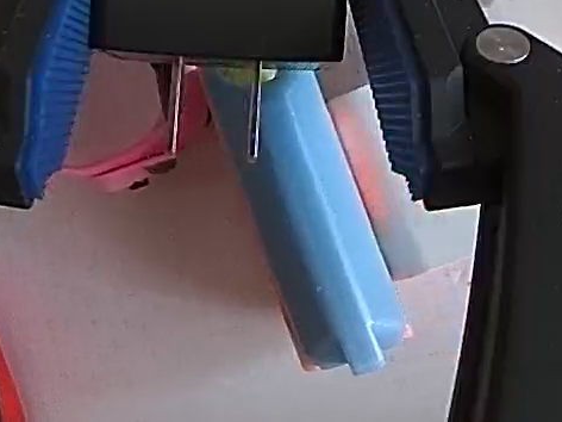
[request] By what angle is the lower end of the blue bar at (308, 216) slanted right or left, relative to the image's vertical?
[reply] 19 degrees right
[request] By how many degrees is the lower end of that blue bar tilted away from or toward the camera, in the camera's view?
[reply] 6 degrees away from the camera
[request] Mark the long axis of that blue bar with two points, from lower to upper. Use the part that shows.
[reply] (363, 375) and (255, 51)
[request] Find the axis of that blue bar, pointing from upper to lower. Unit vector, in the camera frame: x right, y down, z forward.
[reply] x=0.29, y=0.95, z=0.07
